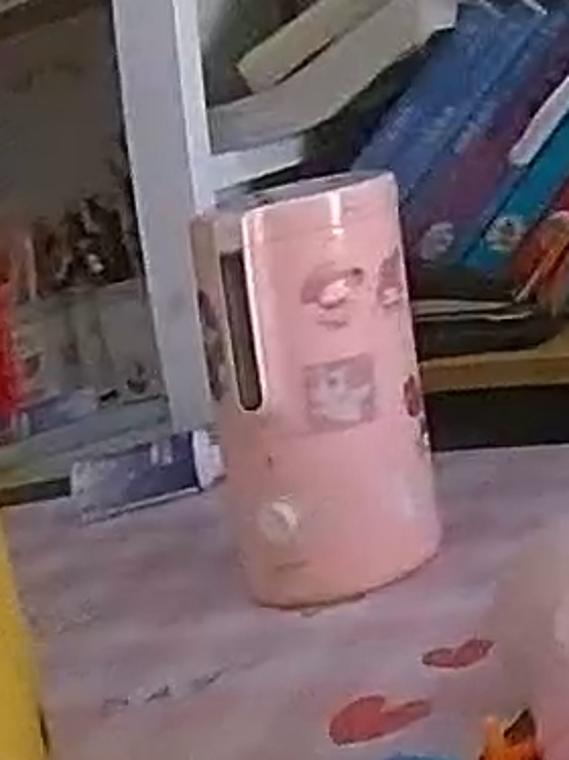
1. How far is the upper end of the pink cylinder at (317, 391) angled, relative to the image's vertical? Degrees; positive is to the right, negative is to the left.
-7
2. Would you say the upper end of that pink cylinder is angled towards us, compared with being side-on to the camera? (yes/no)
Yes
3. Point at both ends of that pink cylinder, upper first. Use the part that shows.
(295, 185) and (347, 598)
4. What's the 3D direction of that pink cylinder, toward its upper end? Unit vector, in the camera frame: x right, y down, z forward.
[-0.18, -0.96, -0.21]
